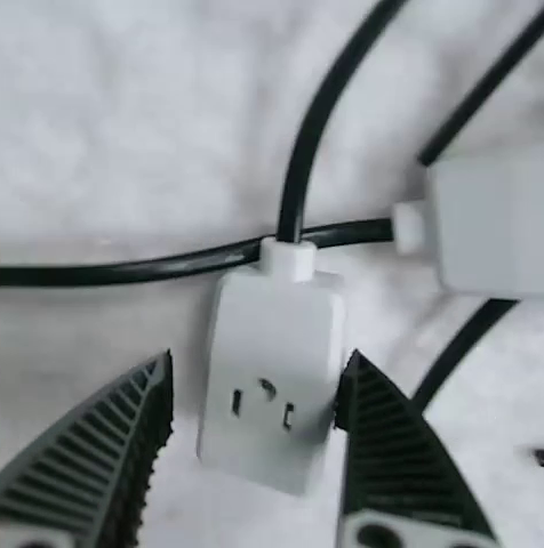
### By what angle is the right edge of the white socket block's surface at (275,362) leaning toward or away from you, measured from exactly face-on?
Toward me by 8 deg

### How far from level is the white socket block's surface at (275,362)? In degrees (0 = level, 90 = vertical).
20 deg

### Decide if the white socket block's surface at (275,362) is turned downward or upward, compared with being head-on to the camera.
Downward

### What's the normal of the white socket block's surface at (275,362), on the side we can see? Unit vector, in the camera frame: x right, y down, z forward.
(-0.14, 0.11, -0.99)

